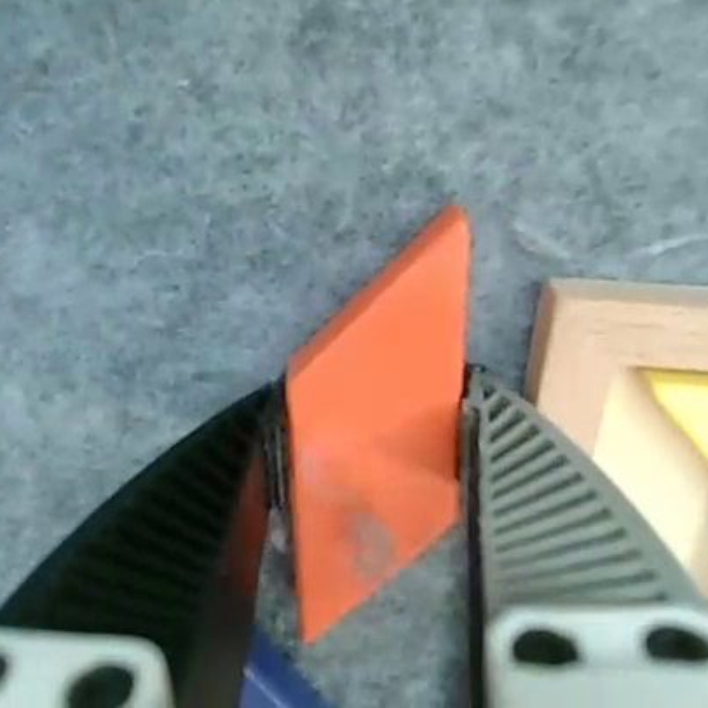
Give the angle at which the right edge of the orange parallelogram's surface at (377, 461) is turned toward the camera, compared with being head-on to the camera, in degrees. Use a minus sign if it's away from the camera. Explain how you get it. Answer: Normal (right, down, forward): x=0.02, y=0.42, z=-0.91
Result: -3
